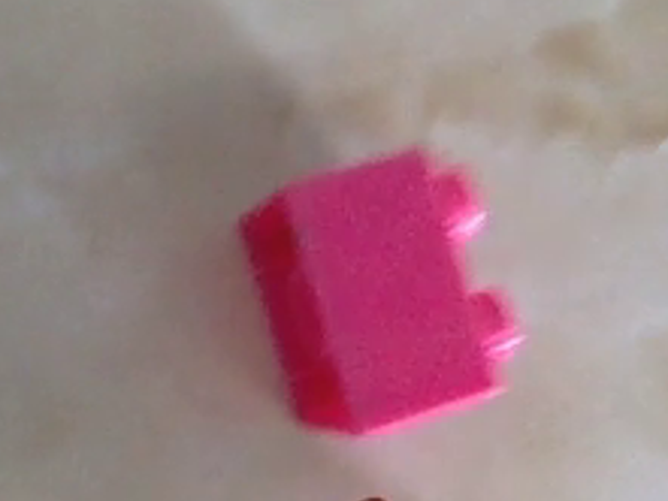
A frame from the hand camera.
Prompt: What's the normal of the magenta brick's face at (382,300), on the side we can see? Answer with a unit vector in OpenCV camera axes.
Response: x=0.22, y=-0.12, z=-0.97

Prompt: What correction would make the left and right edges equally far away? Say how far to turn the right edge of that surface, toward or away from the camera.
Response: Turn it 15° toward the camera

